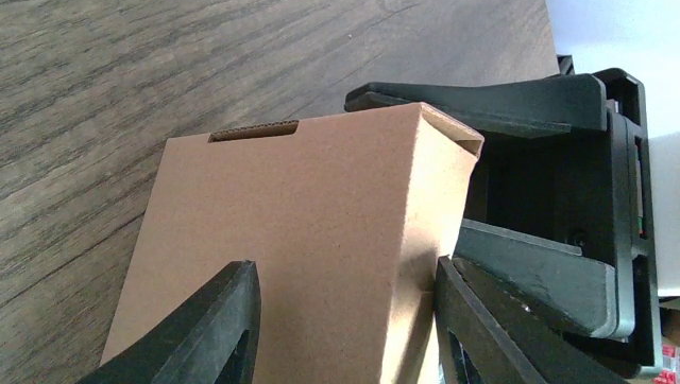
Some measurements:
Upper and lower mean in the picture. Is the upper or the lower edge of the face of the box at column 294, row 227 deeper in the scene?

upper

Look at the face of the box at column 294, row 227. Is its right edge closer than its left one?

yep

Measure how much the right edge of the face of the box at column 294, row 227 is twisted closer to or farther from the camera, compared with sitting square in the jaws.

closer by 40°

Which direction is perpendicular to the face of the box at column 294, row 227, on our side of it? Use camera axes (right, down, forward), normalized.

(-0.66, -0.21, -0.72)

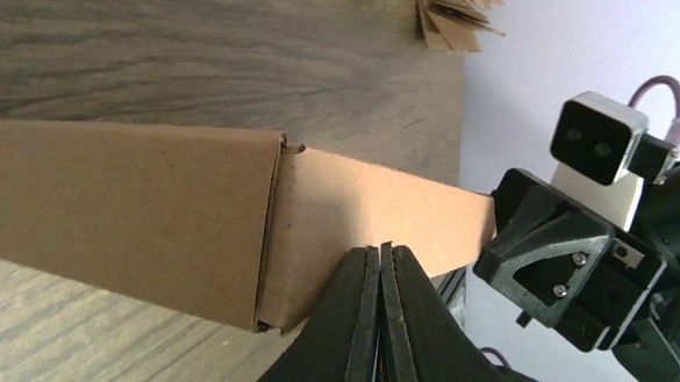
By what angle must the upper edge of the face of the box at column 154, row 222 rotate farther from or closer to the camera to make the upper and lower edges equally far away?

turn it farther from the camera by 5°

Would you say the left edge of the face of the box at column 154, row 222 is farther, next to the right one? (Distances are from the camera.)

yep

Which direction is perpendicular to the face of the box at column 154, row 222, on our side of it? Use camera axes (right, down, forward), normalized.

(-0.47, 0.04, -0.88)

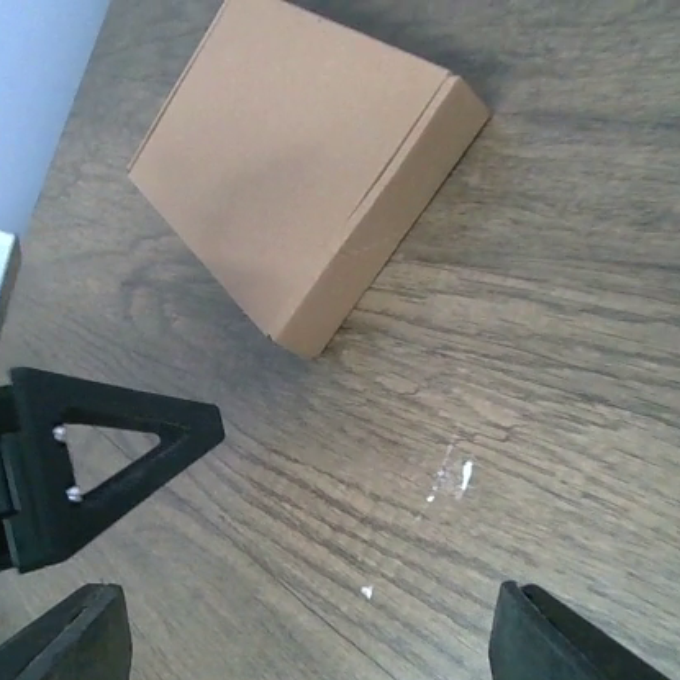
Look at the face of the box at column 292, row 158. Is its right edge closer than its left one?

yep

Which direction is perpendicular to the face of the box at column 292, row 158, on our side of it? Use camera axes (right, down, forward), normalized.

(-0.61, -0.26, -0.75)

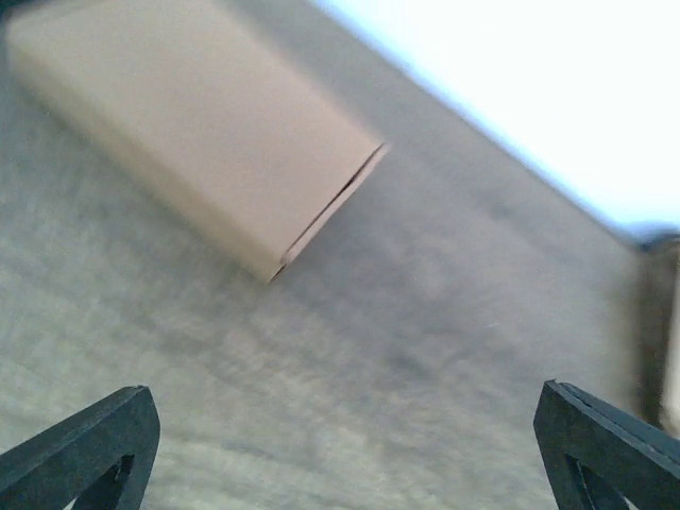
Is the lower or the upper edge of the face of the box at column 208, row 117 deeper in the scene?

upper

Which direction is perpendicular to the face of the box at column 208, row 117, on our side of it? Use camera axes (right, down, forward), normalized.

(0.43, -0.37, -0.82)

